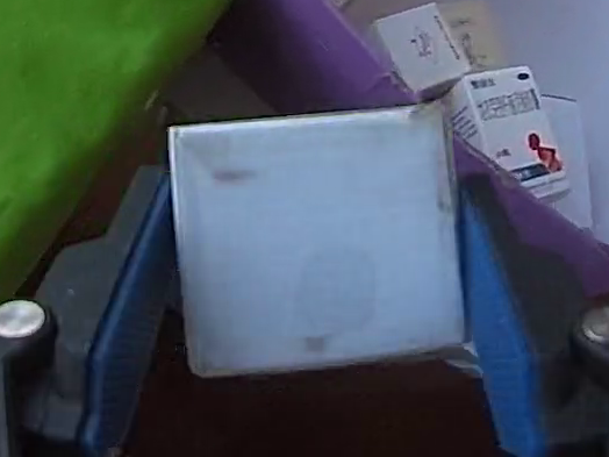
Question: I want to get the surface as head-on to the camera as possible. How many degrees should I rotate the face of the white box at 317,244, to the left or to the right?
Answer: turn it left by 7°

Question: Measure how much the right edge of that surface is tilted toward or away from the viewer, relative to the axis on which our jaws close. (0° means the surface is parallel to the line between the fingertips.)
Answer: away by 6°

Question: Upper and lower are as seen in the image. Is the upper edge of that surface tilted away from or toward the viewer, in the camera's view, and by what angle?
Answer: away by 2°

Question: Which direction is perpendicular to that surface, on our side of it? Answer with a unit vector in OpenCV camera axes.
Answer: x=0.11, y=-0.05, z=-0.99

